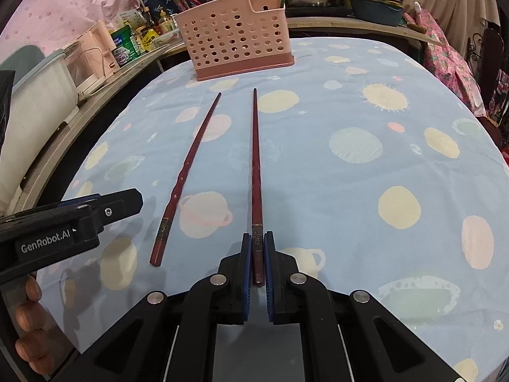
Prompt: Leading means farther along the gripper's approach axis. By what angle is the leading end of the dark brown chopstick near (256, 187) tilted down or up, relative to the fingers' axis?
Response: up by 37 degrees

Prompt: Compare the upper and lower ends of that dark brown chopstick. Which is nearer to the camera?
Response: lower

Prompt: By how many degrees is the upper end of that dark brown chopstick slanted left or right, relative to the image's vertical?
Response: left by 1 degree

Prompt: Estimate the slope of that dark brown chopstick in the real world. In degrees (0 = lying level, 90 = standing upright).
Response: 1 degree

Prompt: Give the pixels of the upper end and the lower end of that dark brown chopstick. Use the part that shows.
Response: (254, 88) and (258, 287)

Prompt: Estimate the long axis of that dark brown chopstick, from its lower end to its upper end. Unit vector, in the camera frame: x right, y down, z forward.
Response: x=-0.01, y=-0.79, z=0.61

